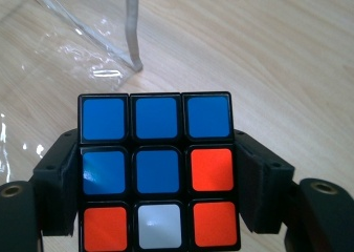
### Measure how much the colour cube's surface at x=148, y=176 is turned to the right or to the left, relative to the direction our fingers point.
0 degrees

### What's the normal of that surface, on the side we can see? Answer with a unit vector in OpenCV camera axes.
(0.20, -0.15, -0.97)

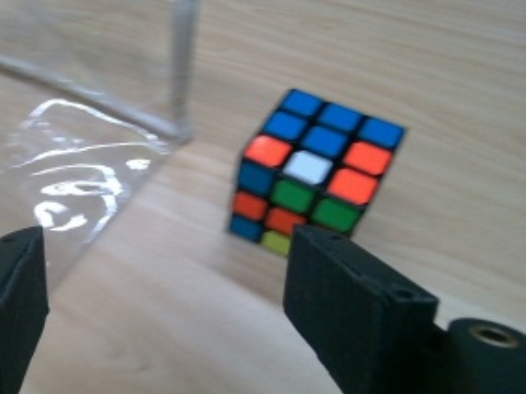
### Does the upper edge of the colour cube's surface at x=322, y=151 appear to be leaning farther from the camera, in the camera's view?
yes

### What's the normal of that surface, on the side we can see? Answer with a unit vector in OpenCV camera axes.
(0.19, -0.55, -0.81)

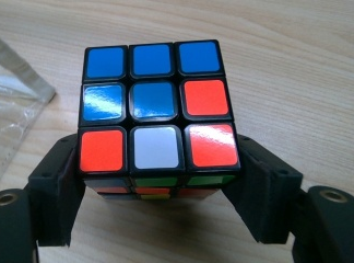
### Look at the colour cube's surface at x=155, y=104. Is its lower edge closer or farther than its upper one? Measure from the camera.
closer

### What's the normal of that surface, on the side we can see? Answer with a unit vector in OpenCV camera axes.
(0.09, -0.36, -0.93)

